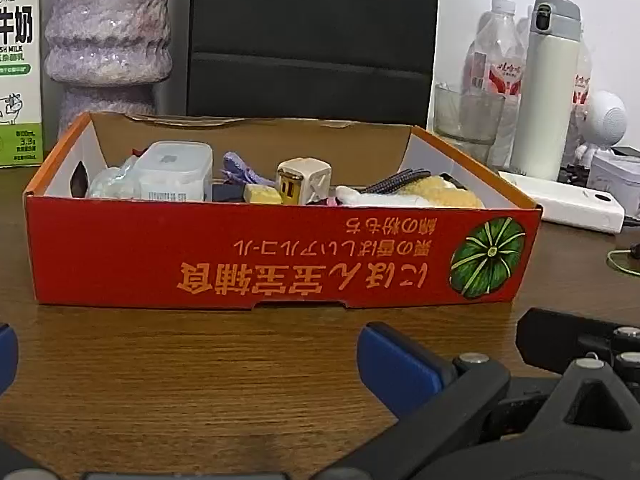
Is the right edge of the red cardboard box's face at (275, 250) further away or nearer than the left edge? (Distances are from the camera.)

Further away.

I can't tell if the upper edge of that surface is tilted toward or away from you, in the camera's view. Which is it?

Toward me.

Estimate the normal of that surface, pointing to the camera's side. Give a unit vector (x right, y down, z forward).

x=0.24, y=0.48, z=-0.84

